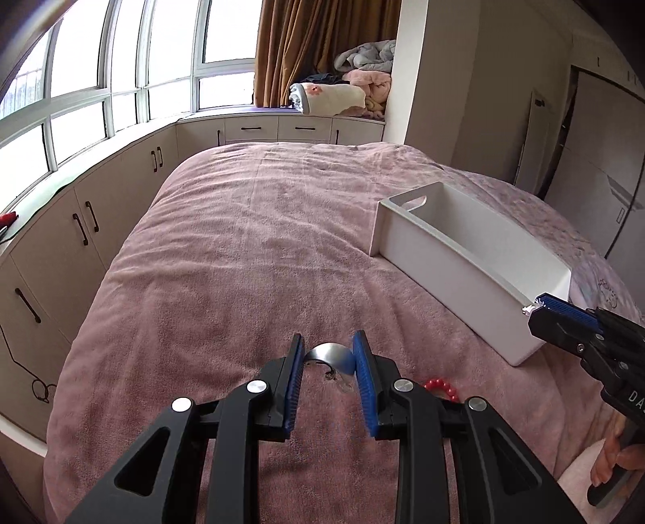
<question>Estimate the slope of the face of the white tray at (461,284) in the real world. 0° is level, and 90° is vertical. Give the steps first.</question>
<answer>Normal (right, down, forward): [-0.80, 0.46, -0.39]
Up: [0.12, -0.73, -0.67]
Result: 80 degrees</answer>
